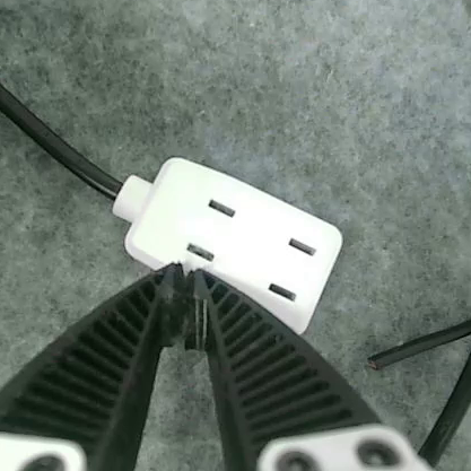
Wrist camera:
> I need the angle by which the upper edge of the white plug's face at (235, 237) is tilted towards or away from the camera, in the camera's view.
away by 2°
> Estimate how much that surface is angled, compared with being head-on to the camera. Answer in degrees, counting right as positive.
4
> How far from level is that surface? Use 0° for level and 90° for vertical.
8°
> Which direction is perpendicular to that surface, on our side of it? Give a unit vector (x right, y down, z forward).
[0.07, -0.04, -1.00]
